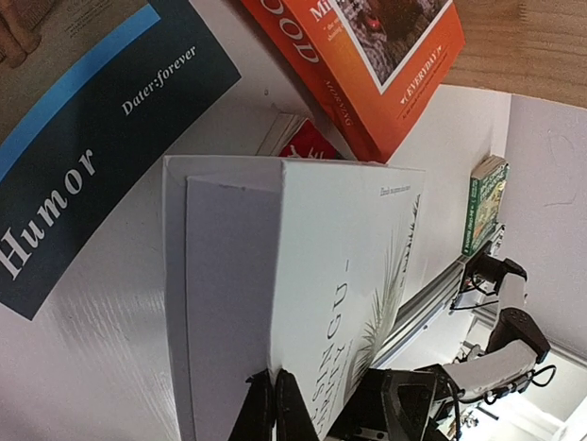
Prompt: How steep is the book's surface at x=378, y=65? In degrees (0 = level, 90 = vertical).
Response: 4 deg

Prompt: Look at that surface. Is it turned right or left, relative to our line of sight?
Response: right

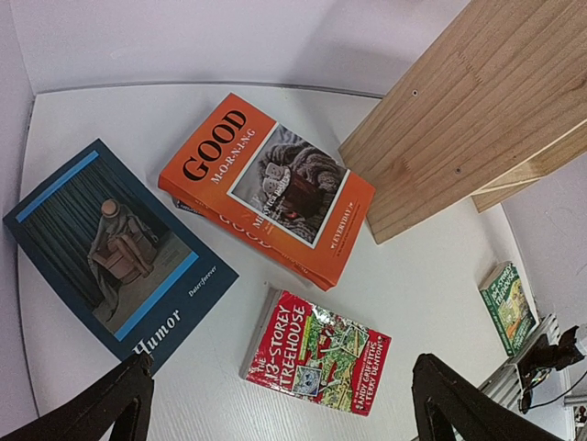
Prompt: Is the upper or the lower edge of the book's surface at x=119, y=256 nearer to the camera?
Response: lower

